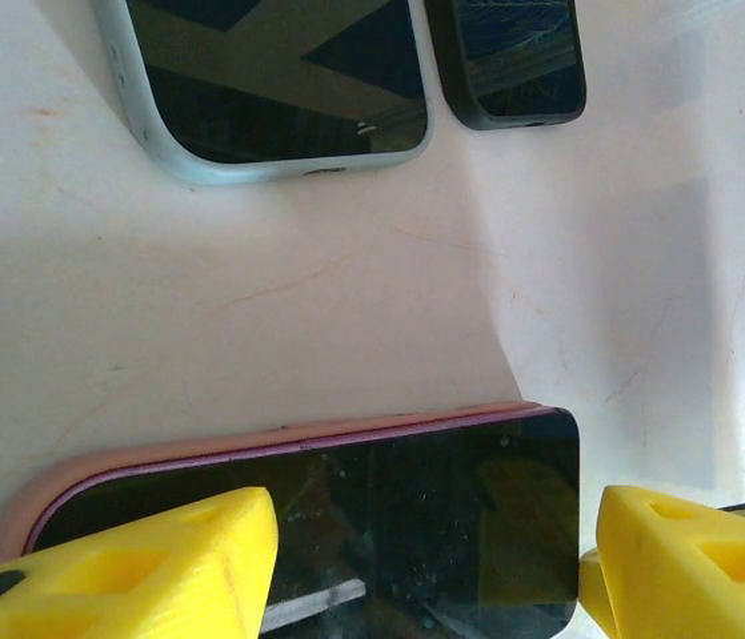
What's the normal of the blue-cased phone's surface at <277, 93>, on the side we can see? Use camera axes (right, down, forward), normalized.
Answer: [0.61, -0.01, -0.79]
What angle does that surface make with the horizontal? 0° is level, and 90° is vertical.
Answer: 1 degree.
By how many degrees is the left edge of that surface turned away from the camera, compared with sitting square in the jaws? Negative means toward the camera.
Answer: -45
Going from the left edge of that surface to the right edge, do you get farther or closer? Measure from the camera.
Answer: Farther.
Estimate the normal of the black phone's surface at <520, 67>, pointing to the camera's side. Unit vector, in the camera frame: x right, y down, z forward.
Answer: [0.61, 0.00, -0.79]
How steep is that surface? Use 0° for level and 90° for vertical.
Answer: 1 degree.
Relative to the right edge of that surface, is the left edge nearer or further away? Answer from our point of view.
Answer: Nearer.
